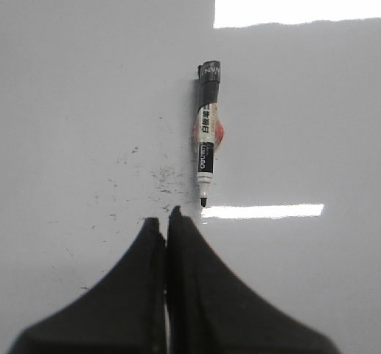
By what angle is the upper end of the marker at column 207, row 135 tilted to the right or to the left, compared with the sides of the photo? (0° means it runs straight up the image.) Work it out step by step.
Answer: Ends: upper column 210, row 60; lower column 203, row 206
Result: Right by 3 degrees
